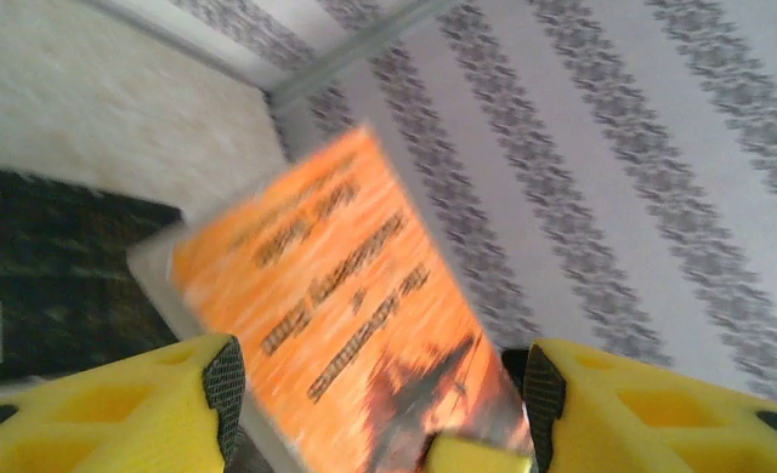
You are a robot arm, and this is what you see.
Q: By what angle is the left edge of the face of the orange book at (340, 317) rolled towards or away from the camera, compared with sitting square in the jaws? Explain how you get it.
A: Normal (right, down, forward): x=0.68, y=-0.19, z=-0.71
Line between the fingertips: x=1.00, y=0.01, z=0.01
Result: towards by 42 degrees
